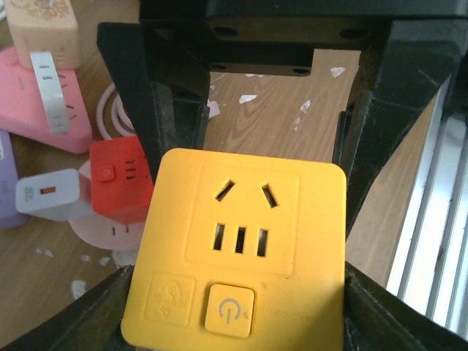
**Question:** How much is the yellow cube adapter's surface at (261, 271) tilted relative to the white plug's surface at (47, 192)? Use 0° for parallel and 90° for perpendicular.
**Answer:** 7°

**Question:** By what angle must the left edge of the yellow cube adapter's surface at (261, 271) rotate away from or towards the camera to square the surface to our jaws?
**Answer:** Turn it towards the camera by 5°

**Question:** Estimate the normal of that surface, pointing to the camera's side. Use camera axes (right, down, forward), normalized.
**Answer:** (-0.10, -0.34, -0.93)

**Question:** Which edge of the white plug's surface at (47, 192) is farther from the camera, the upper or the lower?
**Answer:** Upper

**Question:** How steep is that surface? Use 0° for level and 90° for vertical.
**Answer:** 1°

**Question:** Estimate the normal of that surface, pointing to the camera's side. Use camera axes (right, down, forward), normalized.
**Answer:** (0.01, -0.30, -0.95)

